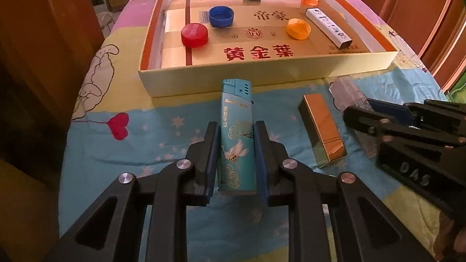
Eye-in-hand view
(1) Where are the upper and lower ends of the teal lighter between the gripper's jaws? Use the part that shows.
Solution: (237,78) and (237,194)
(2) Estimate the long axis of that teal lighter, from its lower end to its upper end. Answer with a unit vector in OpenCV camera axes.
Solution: (0.01, -0.90, 0.43)
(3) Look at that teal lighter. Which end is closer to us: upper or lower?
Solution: Lower.
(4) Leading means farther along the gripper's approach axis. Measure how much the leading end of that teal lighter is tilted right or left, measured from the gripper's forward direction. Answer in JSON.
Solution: {"direction": "none", "degrees": 0}
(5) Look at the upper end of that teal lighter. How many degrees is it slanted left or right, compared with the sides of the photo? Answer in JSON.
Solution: {"direction": "none", "degrees": 0}
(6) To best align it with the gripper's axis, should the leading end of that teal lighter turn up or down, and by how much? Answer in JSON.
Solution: {"turn": "down", "degrees": 33}
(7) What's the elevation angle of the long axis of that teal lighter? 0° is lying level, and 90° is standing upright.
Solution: 0 degrees.
